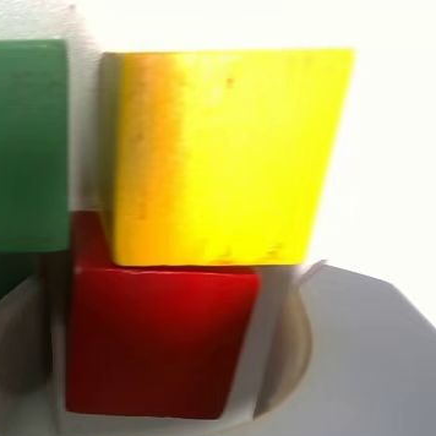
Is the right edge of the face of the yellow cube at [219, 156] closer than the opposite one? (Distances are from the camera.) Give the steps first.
Normal (right, down, forward): x=0.26, y=0.29, z=-0.92
Result: No
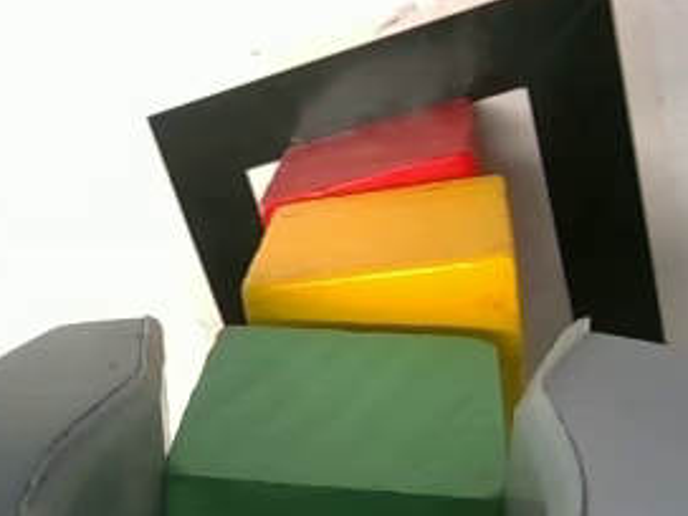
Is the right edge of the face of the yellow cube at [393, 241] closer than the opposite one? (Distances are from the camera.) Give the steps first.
Normal (right, down, forward): x=-0.17, y=-0.91, z=-0.37
Result: Yes
